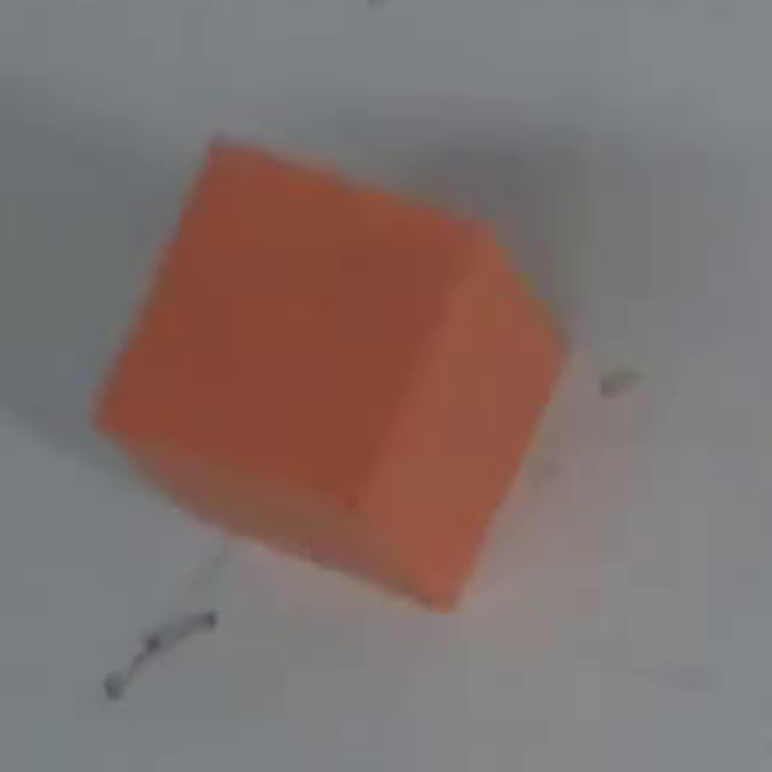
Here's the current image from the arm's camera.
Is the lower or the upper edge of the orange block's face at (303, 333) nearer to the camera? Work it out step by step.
Normal (right, down, forward): [-0.27, -0.29, -0.92]
Result: lower

